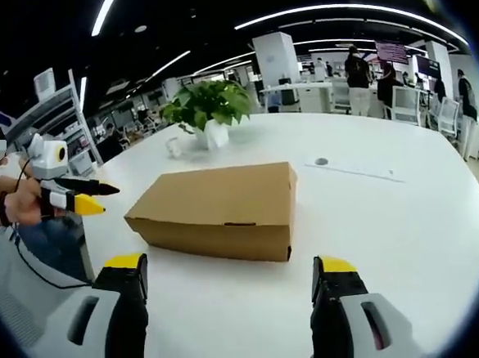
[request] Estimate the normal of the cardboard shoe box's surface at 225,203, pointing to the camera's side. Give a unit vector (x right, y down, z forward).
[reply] [-0.22, -0.83, -0.51]
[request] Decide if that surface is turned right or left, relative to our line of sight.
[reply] left
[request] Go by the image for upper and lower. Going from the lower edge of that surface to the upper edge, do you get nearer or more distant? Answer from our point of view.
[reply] more distant
